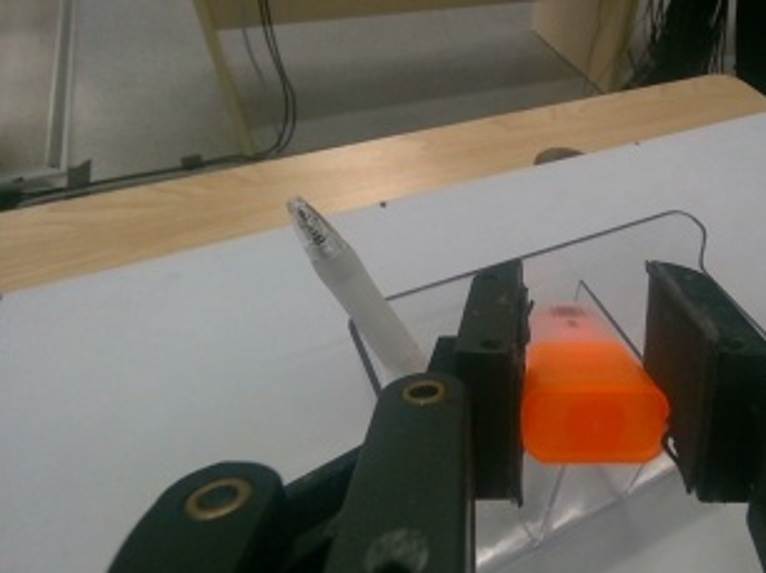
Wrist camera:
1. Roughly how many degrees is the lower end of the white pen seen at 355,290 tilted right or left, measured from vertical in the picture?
34 degrees right
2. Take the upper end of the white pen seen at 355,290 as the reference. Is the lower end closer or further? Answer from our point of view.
Further
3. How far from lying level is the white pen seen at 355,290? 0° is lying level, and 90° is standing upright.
59 degrees
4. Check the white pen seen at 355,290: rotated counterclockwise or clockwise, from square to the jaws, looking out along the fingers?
Counterclockwise
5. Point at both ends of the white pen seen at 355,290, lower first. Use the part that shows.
414,376 and 293,198
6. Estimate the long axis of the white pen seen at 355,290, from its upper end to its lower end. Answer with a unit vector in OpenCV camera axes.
x=0.49, y=0.79, z=0.36
